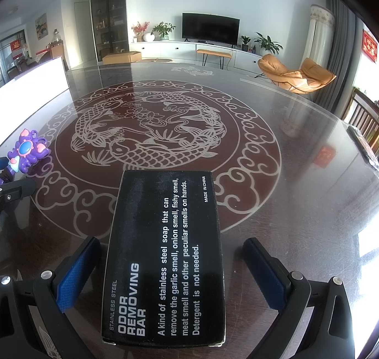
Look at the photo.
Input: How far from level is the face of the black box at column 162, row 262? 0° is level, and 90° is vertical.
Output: 2°
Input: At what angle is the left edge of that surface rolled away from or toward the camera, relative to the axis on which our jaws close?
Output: 1° toward
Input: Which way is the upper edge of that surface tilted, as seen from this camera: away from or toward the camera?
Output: away
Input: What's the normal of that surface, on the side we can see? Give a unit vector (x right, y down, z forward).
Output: (0.11, -0.65, -0.75)
